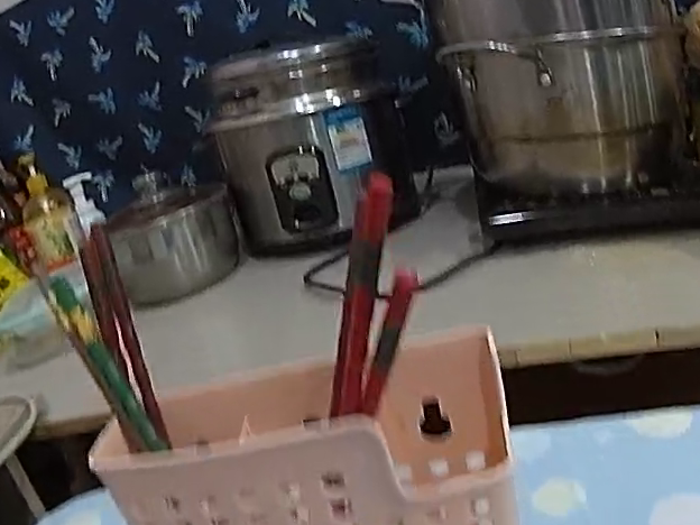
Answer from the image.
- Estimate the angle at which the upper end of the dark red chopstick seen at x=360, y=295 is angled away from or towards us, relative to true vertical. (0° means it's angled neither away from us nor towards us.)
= 10° towards us
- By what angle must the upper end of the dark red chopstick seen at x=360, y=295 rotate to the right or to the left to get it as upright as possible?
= Turn it 21° to the left
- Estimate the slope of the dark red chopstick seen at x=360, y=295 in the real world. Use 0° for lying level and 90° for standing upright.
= 67°
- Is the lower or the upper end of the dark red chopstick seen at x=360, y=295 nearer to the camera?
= The upper end
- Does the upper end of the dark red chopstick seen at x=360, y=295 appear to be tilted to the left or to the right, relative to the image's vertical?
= To the right
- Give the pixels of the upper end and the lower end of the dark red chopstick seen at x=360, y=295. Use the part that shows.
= x=378, y=171 and x=341, y=419
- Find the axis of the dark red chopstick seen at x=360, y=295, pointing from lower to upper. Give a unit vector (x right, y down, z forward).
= (0.12, -0.90, -0.42)
